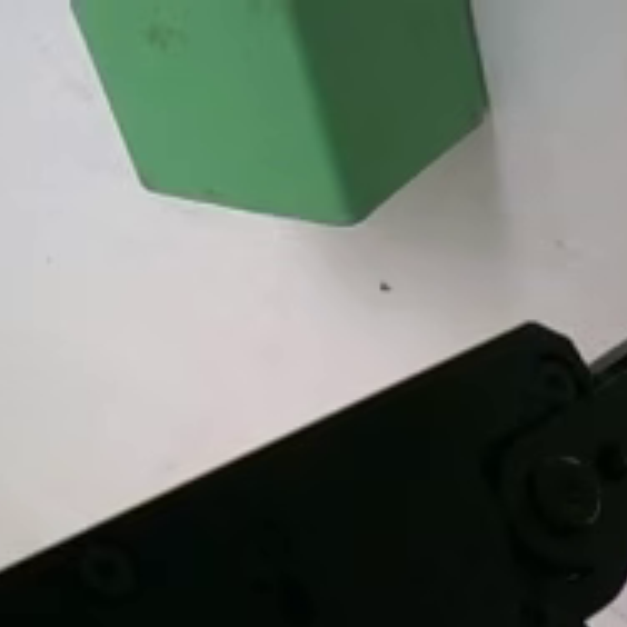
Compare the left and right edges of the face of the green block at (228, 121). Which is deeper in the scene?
the left edge

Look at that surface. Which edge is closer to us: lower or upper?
the upper edge

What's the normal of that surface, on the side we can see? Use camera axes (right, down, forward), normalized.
(-0.59, 0.50, -0.63)

